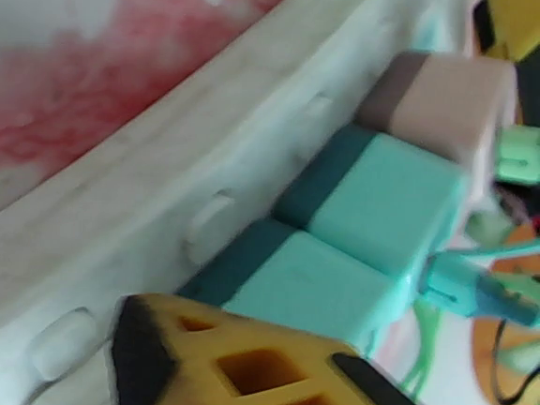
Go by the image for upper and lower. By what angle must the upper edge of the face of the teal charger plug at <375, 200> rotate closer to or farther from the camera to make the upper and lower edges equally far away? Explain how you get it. Normal (right, down, forward): [0.01, -0.69, -0.72]
Result: Turn it 44° closer to the camera
